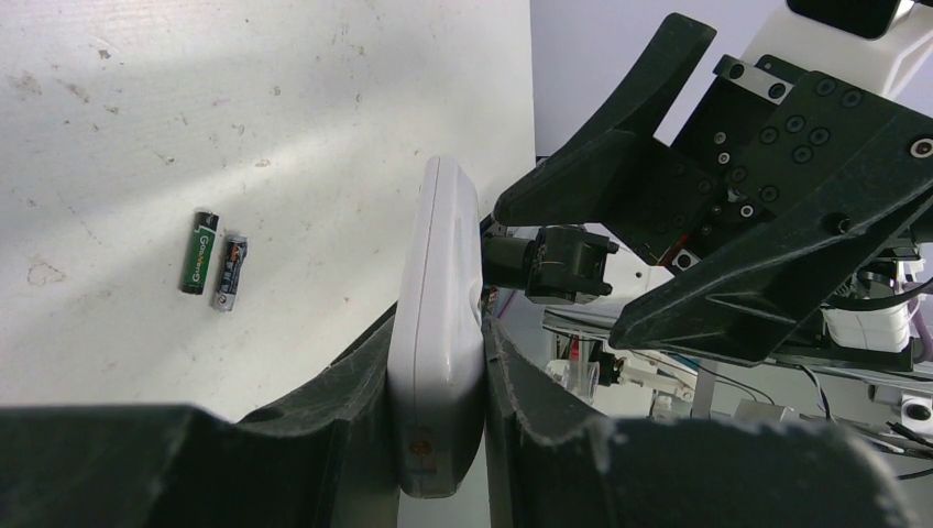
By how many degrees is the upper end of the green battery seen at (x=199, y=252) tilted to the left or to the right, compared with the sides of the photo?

12 deg right

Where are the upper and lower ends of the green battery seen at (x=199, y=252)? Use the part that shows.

(x=208, y=212) and (x=190, y=293)

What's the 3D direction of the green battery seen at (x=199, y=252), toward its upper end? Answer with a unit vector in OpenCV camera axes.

x=0.19, y=-0.98, z=0.06

